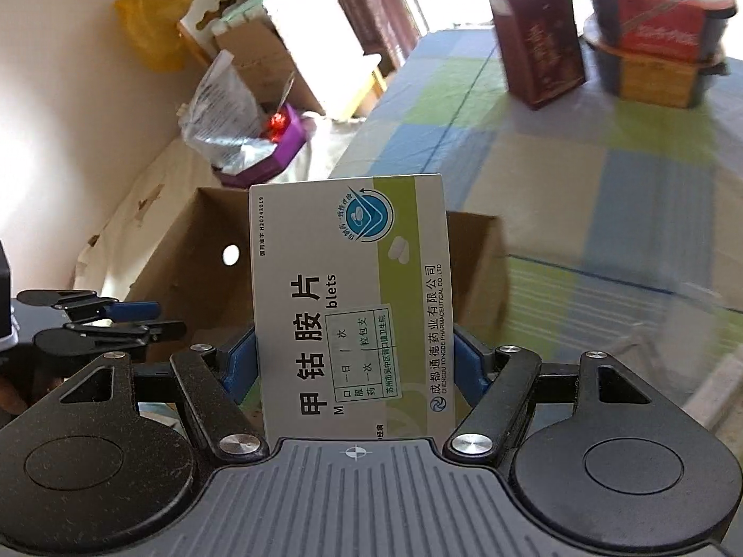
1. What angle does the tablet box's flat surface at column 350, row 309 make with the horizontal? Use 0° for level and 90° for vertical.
38°.
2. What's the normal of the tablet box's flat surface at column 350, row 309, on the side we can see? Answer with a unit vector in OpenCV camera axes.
(0.03, 0.01, -1.00)
